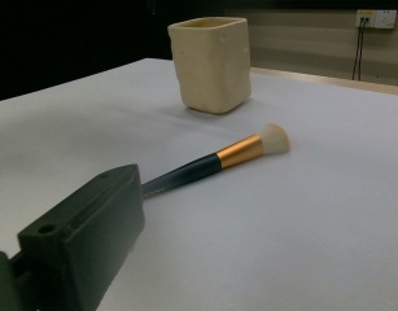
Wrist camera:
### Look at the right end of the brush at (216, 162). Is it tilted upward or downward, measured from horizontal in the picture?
upward

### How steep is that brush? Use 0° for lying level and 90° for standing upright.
3°

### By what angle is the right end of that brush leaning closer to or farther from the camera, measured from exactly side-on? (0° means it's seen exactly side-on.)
farther from the camera by 14°

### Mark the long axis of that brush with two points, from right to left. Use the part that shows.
(286, 134) and (141, 192)

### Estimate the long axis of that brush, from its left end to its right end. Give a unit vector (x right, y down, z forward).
(0.92, -0.36, 0.19)

